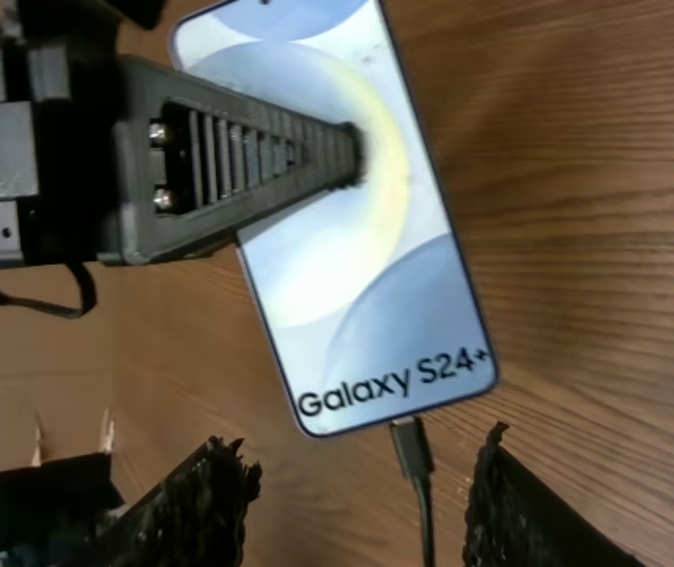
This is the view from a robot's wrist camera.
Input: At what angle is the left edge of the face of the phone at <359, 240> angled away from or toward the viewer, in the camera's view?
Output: Away by 7 degrees
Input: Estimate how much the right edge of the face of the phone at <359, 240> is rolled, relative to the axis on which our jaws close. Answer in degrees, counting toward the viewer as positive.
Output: 6
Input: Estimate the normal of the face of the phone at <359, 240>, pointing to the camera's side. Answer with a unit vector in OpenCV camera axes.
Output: x=-0.17, y=0.11, z=-0.98
